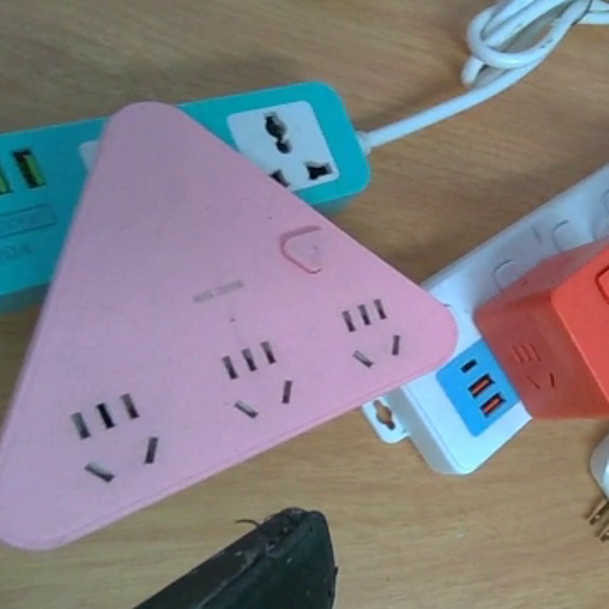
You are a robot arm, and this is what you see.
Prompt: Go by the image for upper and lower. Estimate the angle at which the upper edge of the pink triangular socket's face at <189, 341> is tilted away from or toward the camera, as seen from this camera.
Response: 7° away

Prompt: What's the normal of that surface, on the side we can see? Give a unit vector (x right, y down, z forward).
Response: x=0.28, y=-0.16, z=-0.95

